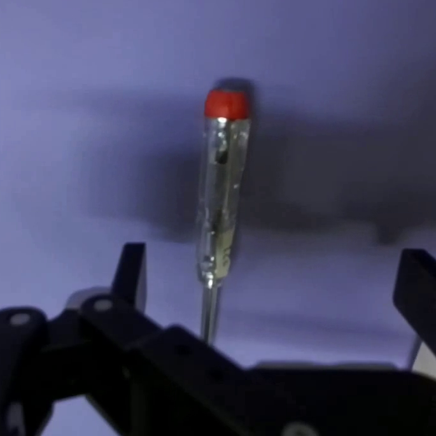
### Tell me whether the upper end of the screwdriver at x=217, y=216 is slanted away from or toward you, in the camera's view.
Toward me.

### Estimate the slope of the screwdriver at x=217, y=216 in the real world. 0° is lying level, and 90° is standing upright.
9°.

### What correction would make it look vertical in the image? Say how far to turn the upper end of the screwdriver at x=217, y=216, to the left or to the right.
Turn it 5° to the left.

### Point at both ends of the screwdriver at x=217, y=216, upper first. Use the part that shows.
x=229, y=90 and x=205, y=343

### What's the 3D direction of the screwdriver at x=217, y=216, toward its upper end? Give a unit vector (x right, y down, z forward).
(0.08, -0.87, -0.49)

